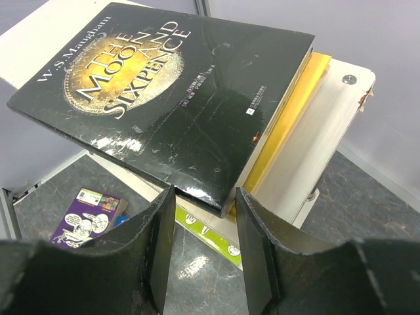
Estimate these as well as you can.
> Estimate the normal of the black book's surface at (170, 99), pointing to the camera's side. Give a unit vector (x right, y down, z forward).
[-0.18, -0.48, -0.86]
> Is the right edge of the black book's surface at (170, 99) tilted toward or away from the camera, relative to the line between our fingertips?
toward
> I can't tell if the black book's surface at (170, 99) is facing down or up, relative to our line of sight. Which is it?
up
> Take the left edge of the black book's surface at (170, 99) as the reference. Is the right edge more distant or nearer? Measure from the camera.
nearer
